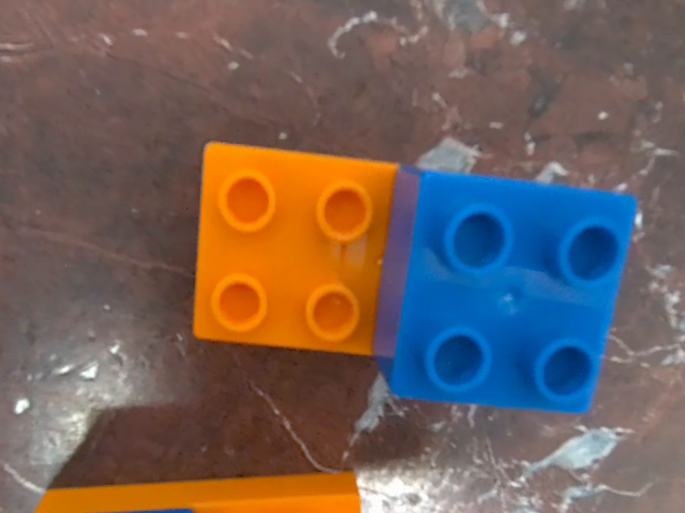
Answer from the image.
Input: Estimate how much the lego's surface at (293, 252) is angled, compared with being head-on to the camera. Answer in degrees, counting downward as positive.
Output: 10
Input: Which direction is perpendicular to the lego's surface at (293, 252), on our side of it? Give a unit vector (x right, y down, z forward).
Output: (0.08, 0.17, -0.98)
